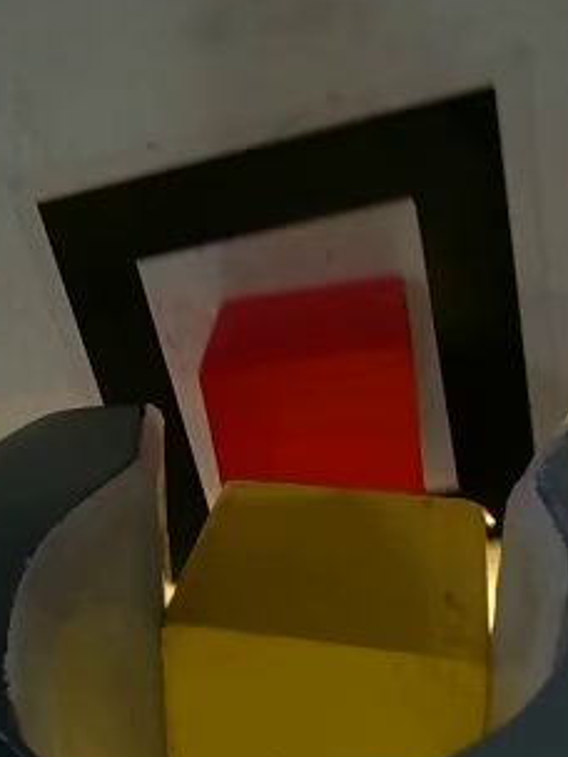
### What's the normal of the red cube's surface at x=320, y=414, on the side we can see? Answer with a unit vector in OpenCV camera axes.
[-0.07, 0.30, -0.95]

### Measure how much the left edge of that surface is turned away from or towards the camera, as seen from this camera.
away by 2°

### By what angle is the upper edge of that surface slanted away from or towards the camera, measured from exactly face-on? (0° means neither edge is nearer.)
towards by 20°

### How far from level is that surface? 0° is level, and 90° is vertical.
6°

